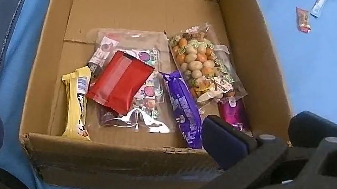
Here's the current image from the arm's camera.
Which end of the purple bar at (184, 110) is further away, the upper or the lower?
the upper end
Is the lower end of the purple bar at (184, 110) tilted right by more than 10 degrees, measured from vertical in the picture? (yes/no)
yes
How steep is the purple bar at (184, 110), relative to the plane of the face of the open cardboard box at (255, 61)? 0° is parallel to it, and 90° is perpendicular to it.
15 degrees
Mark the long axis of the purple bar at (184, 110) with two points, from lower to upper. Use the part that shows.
(197, 149) and (171, 70)
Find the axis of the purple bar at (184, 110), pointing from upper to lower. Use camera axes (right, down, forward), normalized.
(0.29, 0.87, -0.41)
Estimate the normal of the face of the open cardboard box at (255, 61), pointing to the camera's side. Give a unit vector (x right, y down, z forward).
(-0.96, -0.10, -0.25)
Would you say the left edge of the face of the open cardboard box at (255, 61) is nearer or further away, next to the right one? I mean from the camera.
further away
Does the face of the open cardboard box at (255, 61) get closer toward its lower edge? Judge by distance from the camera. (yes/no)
yes
